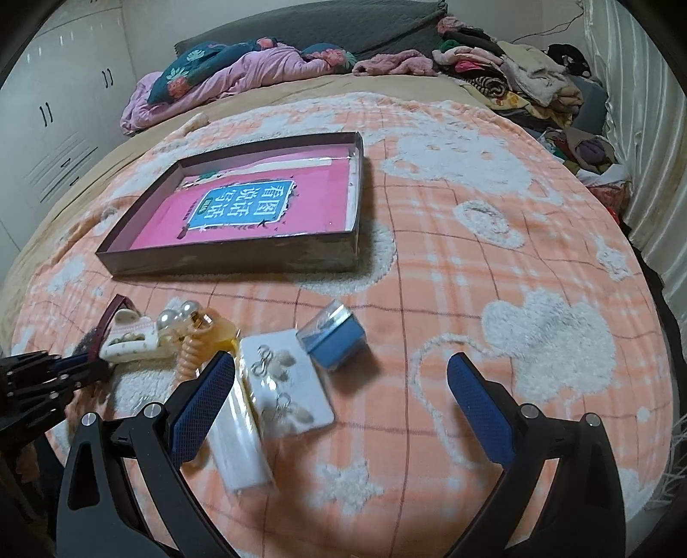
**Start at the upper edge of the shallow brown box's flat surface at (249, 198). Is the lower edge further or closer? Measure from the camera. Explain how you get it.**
Normal (right, down, forward): x=-0.06, y=-0.63, z=-0.77
Result: closer

